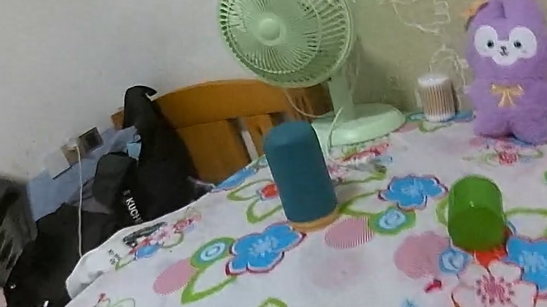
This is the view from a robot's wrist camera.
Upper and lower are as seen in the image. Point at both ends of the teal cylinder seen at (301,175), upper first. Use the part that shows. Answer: (285,123) and (317,228)
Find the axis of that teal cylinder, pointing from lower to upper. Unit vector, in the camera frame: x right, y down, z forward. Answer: x=-0.30, y=-0.92, z=-0.26
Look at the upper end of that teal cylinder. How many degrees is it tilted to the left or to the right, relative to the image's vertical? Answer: 17° left.
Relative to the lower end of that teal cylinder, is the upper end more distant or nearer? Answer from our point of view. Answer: Nearer.
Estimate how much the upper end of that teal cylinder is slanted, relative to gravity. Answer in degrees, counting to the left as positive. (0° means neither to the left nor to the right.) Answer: -1
